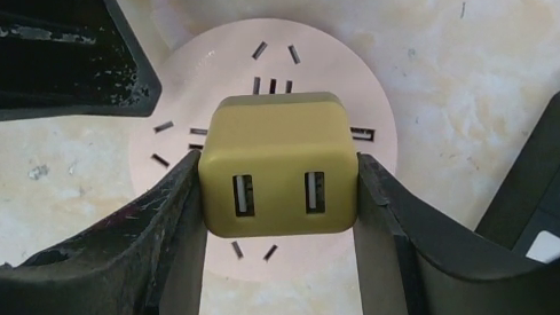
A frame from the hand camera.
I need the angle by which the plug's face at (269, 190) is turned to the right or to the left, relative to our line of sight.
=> 3 degrees to the left
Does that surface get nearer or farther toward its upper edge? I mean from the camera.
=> nearer
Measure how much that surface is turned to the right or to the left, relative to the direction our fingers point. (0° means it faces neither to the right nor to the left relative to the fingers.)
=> 0 degrees
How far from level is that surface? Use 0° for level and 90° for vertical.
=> 4 degrees
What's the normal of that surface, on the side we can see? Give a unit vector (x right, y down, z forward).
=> x=-0.03, y=0.27, z=-0.96
